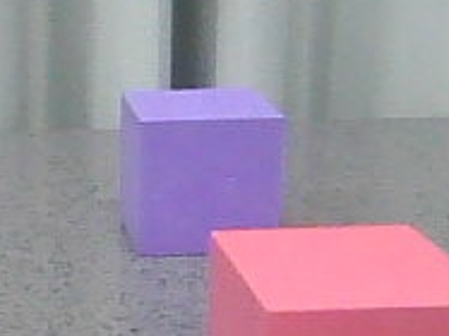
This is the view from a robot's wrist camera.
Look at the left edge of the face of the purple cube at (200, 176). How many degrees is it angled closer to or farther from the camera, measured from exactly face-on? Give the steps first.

Normal (right, down, forward): x=0.23, y=0.27, z=-0.94
Result: Closer to the camera by 12 degrees

